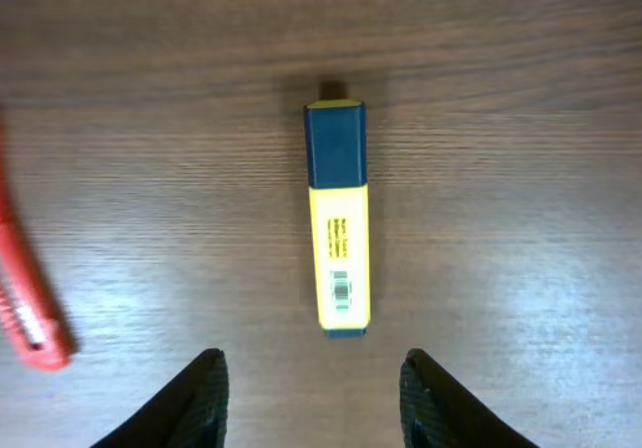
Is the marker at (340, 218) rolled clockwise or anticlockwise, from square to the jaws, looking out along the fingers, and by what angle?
Anticlockwise by 4 deg.
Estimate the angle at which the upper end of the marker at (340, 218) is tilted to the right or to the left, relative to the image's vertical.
Left by 2 deg.
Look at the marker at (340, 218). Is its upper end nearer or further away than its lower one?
Nearer.
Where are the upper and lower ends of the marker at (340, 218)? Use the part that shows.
(335, 99) and (344, 336)
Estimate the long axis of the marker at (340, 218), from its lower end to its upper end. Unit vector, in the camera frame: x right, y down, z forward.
(-0.05, -0.92, -0.40)
